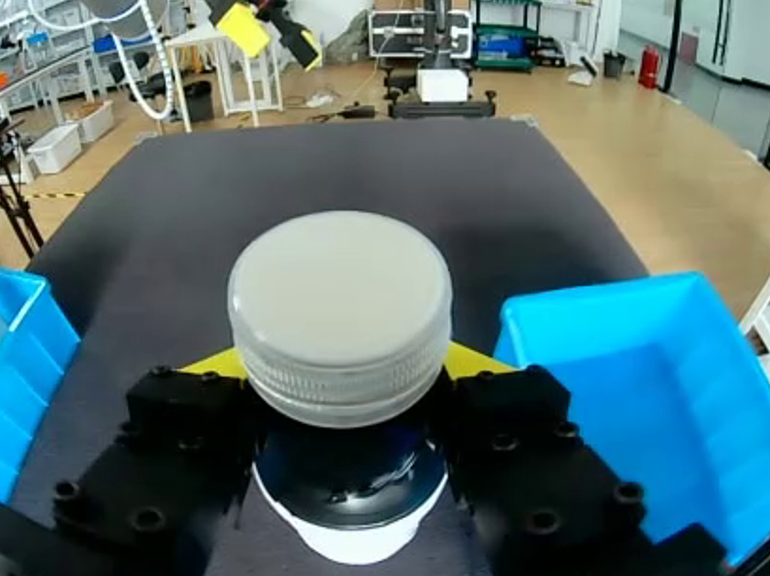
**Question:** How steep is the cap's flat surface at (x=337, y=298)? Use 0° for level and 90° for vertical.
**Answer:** 10 degrees.

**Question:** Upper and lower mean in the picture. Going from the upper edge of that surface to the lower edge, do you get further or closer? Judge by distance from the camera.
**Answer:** Closer.

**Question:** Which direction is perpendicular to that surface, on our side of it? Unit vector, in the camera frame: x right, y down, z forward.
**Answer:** (0.05, -0.56, -0.83)

